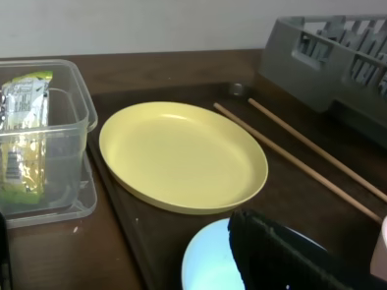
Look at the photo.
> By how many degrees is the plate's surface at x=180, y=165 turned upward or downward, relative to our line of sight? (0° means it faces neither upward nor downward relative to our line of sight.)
48° upward.
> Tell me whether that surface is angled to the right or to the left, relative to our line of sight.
To the right.
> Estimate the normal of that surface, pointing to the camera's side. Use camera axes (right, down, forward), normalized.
[0.23, -0.77, -0.60]
